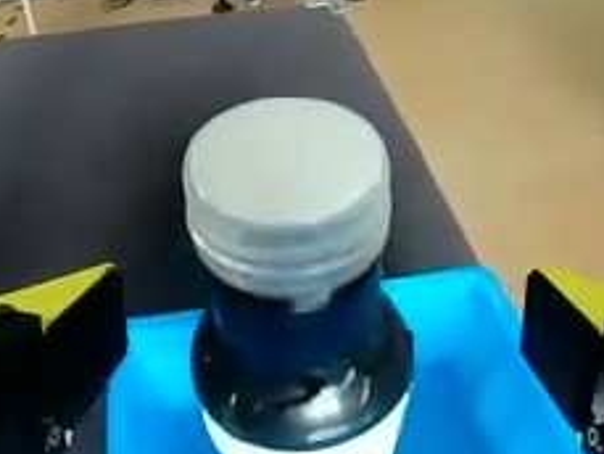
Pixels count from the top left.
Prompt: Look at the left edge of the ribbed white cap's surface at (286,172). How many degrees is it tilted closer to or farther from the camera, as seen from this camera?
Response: farther from the camera by 4 degrees

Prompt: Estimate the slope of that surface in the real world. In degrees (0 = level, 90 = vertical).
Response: 6 degrees

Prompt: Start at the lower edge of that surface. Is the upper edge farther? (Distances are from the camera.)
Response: yes

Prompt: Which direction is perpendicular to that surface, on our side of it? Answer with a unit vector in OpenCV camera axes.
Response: (-0.04, -0.60, -0.80)

